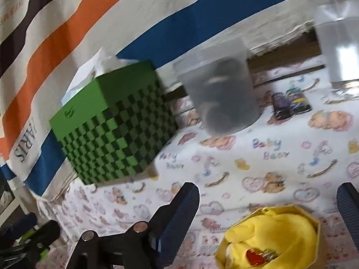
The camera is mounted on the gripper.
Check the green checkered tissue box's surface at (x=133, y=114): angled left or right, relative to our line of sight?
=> Right
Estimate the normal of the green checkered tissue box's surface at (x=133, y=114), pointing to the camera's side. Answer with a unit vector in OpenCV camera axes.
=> (0.81, -0.25, -0.52)
